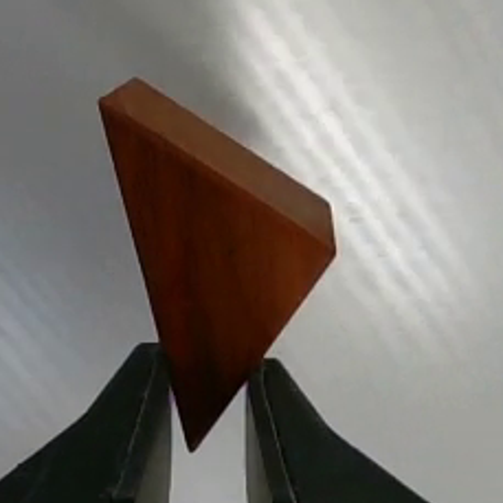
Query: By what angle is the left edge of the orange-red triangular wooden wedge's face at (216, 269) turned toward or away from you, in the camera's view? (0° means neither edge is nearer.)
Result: away by 14°
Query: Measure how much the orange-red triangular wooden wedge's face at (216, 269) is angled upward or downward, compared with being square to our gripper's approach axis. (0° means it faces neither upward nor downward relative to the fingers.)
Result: up by 27°
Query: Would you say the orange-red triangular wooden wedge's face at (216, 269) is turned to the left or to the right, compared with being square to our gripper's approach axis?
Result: left
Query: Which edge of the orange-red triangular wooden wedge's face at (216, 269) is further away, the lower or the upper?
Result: lower
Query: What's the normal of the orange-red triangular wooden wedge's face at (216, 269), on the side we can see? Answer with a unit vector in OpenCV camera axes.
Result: (-0.18, 0.37, -0.91)
